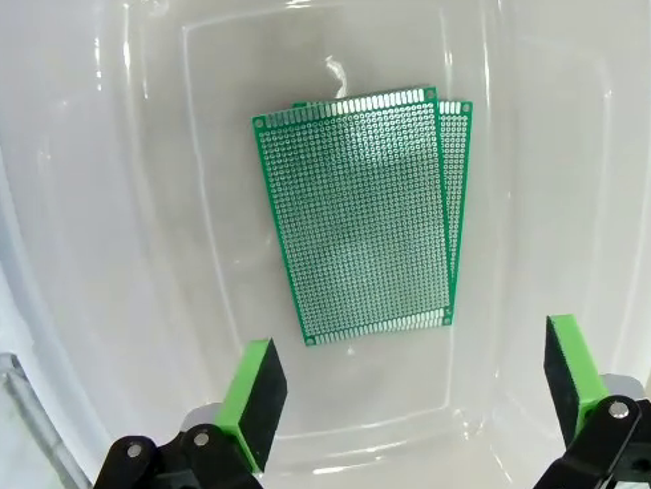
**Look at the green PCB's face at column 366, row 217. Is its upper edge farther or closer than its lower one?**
closer

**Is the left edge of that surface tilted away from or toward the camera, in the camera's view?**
toward the camera

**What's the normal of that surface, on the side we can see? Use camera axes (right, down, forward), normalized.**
x=0.10, y=0.43, z=-0.90

